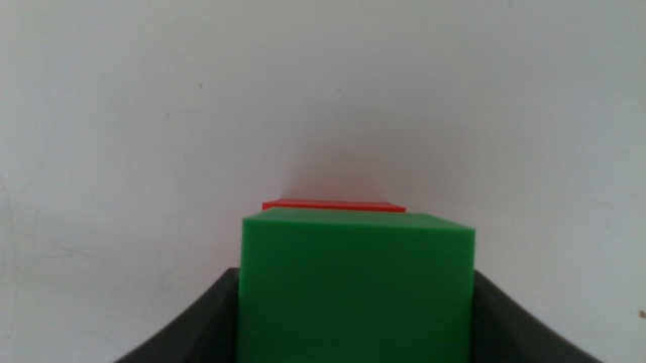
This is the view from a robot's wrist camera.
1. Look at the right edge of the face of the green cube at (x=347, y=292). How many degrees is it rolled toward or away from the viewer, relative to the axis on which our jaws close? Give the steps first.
Normal (right, down, forward): [0.00, -0.06, -1.00]
Line between the fingertips: [1.00, 0.01, 0.00]
Result: 0 degrees
